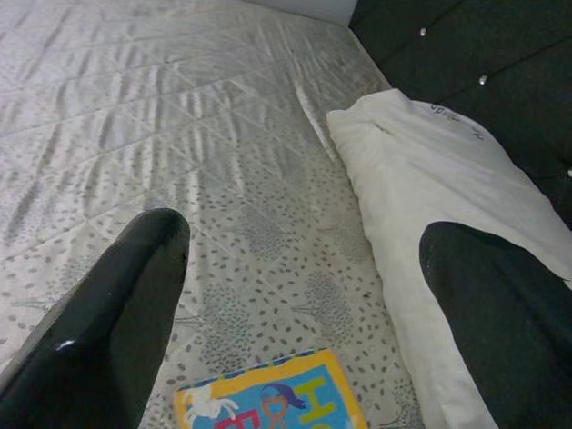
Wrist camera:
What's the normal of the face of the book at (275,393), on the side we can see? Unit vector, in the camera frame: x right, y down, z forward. [0.33, -0.66, -0.68]
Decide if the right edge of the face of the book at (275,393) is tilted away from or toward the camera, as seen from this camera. away
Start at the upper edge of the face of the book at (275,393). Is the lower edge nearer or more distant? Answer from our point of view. nearer
